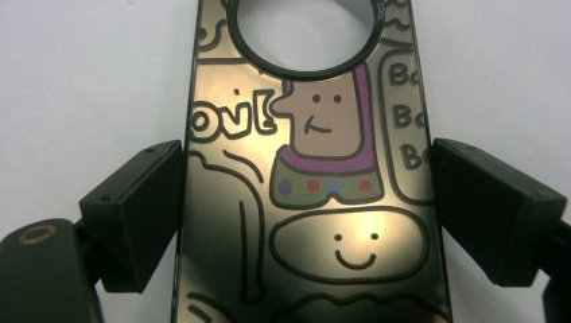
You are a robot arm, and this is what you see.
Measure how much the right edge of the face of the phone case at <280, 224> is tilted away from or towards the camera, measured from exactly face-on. 0°
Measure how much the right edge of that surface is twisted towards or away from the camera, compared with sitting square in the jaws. 0°
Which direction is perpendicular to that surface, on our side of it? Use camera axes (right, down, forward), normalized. x=0.02, y=-0.26, z=-0.96
